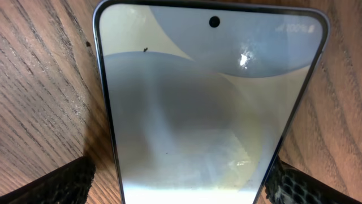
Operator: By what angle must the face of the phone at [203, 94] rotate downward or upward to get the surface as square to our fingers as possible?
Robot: turn it up by 3 degrees
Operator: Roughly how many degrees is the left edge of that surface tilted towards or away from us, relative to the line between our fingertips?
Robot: towards by 1 degree
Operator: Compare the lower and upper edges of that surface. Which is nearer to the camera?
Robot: upper
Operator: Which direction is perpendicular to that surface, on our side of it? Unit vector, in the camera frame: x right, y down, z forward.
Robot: (0.01, 0.49, -0.87)
